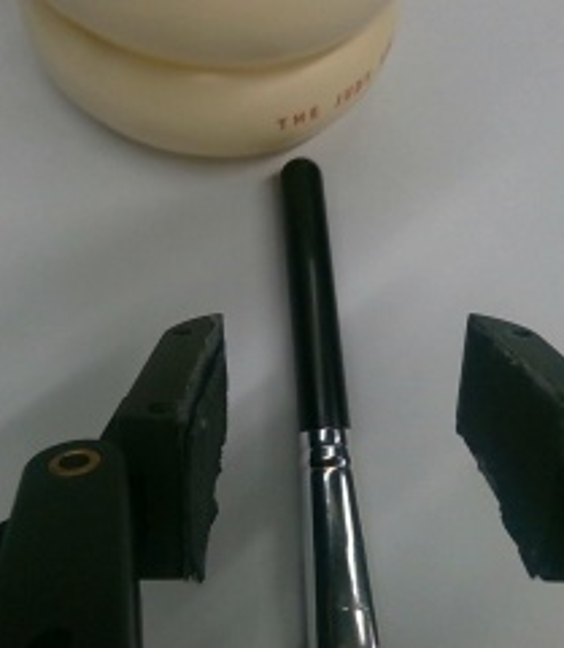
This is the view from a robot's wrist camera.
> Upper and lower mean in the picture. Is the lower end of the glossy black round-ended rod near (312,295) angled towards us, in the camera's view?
Yes.
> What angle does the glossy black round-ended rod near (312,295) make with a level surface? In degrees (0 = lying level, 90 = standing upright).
2 degrees.
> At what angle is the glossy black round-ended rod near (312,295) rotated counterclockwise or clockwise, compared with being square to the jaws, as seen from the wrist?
5 degrees CCW.
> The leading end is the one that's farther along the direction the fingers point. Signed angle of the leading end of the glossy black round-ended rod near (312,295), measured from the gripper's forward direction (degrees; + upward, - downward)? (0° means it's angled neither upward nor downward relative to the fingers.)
55
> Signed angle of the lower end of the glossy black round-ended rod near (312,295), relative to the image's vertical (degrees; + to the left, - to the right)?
-5
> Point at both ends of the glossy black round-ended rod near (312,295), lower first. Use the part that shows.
(324,429) and (301,159)
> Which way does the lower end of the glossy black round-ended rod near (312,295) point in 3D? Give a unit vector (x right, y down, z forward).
(0.06, 0.95, -0.30)
